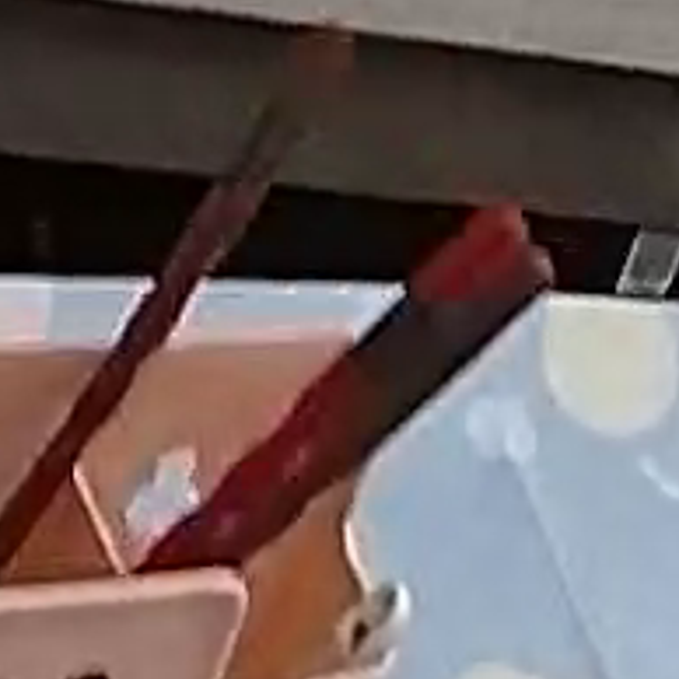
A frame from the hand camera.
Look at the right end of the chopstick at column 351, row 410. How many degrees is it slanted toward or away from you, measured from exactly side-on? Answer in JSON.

{"direction": "toward", "degrees": 23}

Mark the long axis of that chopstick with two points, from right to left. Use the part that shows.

column 536, row 228 and column 163, row 588

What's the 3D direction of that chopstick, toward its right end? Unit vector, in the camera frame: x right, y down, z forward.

(0.66, -0.66, -0.36)

